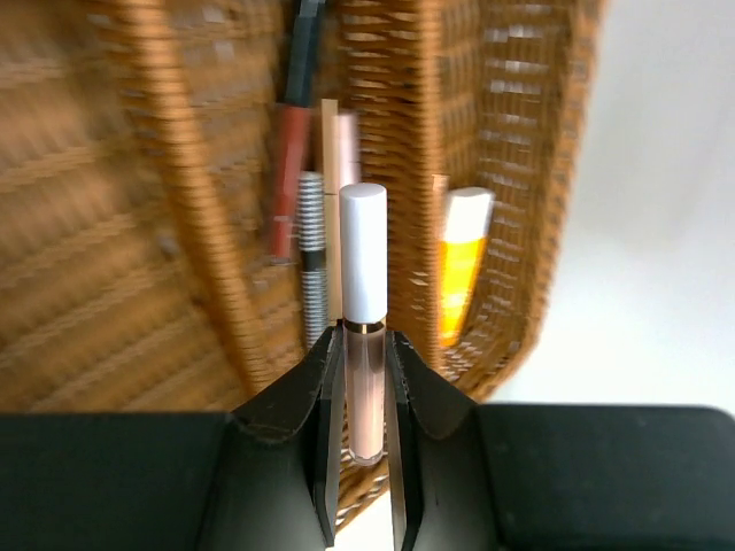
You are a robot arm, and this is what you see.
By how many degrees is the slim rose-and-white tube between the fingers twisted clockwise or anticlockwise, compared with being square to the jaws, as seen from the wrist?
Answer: 1 degree clockwise
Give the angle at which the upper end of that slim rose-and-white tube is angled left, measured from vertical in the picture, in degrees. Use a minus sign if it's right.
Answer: 0
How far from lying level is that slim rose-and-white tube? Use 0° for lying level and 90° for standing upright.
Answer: 7 degrees
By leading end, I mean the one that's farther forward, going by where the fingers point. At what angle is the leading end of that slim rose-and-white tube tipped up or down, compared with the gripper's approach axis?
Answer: 66 degrees up
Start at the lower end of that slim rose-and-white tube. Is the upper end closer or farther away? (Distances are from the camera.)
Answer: Closer
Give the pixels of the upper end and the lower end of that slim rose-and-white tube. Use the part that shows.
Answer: [364, 184] and [365, 465]
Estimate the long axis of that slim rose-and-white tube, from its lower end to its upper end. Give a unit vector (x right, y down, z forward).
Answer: x=0.00, y=-0.91, z=-0.42
